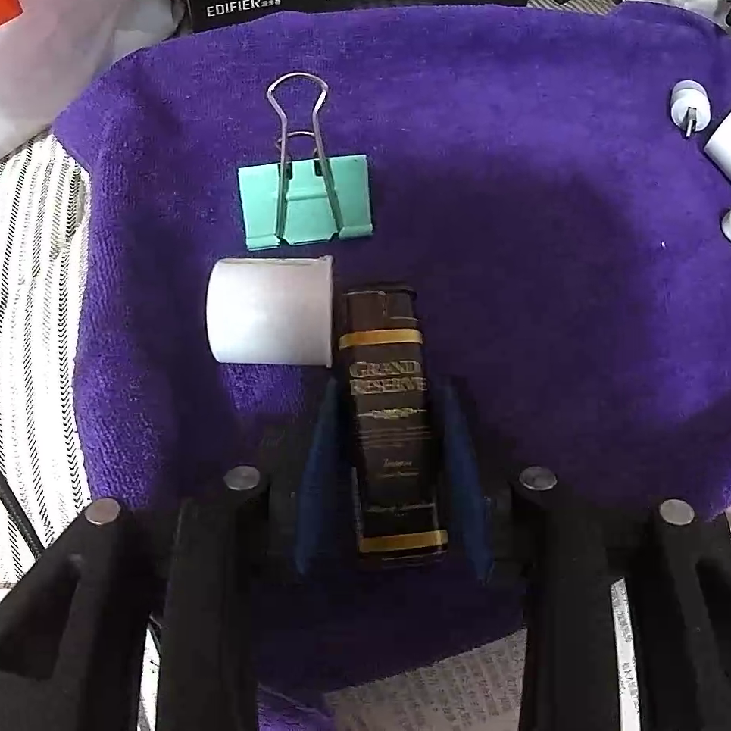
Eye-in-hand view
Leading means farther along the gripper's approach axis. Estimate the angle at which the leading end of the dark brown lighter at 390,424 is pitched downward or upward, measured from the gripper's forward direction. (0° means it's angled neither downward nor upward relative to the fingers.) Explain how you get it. Ends: upper 374,285; lower 408,561
Axis, lower to upper (right, down, forward): [-0.10, -0.95, 0.31]
Fingers: [0.03, -0.45, 0.89]
Result: Upward by 46 degrees
